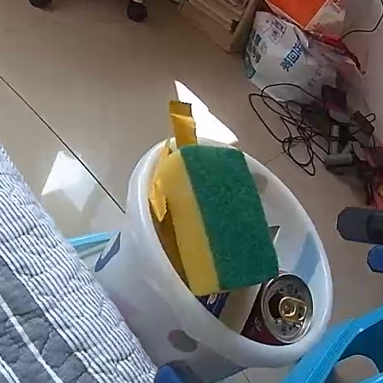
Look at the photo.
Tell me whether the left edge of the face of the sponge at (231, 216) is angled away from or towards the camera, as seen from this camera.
Towards the camera.
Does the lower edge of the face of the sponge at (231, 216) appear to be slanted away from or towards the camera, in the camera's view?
Towards the camera.
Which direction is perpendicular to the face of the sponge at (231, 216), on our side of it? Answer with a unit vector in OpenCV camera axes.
[0.62, -0.41, -0.67]
